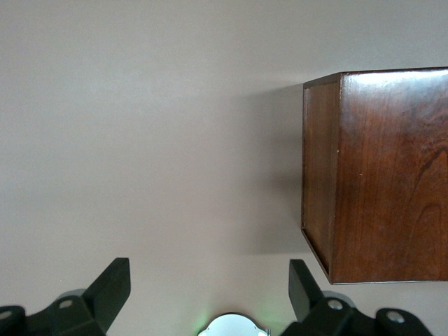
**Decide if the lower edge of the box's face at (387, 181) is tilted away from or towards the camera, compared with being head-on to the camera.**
away

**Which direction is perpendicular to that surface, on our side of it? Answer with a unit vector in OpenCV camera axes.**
[-0.06, 0.22, -0.97]

